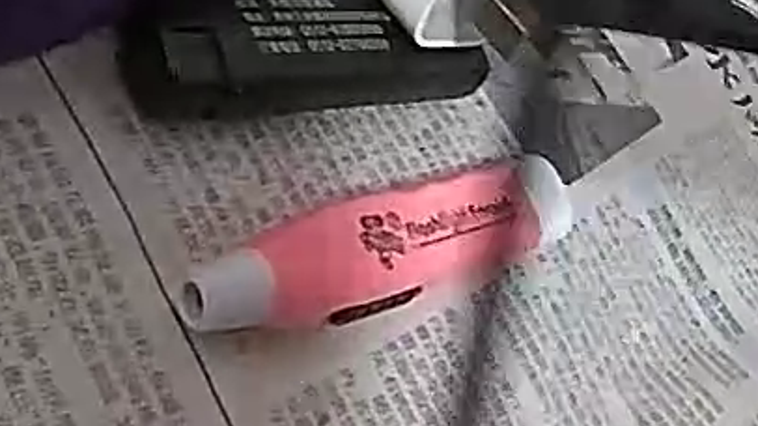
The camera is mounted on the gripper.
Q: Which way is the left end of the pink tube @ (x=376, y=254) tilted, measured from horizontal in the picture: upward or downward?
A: downward
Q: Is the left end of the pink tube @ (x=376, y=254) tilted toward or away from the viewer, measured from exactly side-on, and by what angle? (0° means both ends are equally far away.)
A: 46 degrees toward the viewer
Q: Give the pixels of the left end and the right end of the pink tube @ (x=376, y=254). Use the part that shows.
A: (x=180, y=312) and (x=567, y=189)
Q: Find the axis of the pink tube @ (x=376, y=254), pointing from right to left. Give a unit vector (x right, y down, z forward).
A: x=-0.69, y=0.17, z=-0.71
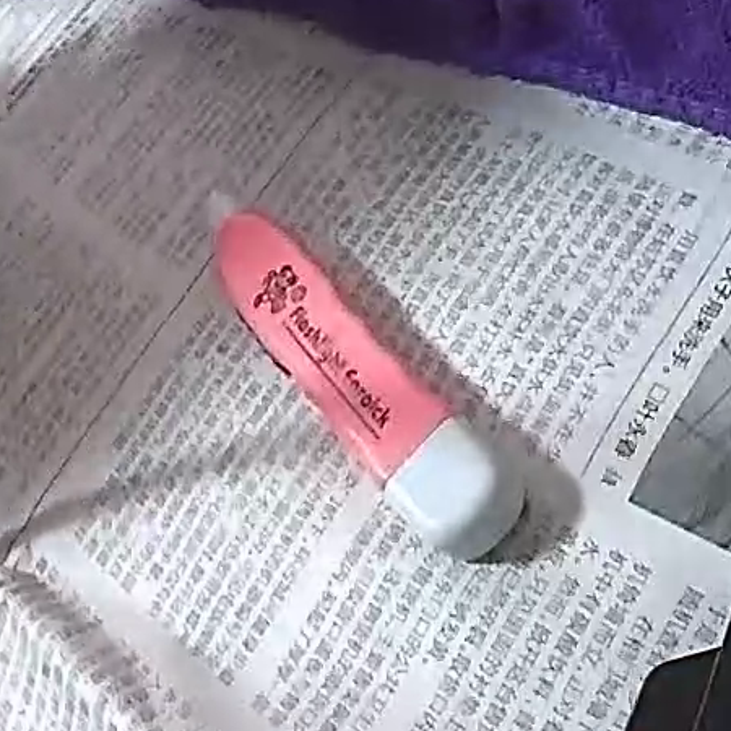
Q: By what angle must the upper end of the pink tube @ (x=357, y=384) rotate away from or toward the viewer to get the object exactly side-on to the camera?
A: turn it 40 degrees toward the viewer
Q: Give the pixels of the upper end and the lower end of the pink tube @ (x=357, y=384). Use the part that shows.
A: (x=222, y=217) and (x=503, y=542)
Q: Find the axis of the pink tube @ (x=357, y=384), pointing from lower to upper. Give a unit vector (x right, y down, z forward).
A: x=-0.54, y=-0.57, z=0.62
